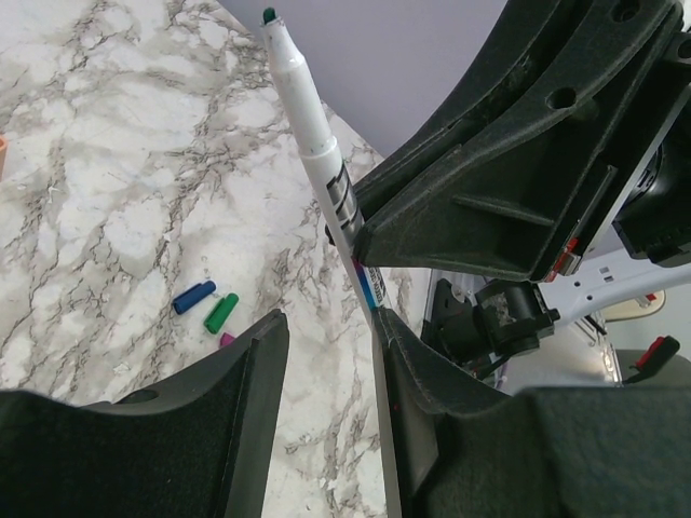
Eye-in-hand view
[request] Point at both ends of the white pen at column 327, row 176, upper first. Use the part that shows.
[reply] column 269, row 7 and column 377, row 321
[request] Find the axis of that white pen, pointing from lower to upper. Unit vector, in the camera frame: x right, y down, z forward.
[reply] [-0.25, -0.67, -0.70]
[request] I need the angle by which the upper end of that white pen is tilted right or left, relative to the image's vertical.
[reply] 19° left
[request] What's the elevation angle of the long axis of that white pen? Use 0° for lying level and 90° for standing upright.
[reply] 36°
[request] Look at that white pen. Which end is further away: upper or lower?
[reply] Lower
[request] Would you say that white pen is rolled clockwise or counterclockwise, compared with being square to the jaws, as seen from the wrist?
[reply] Counterclockwise
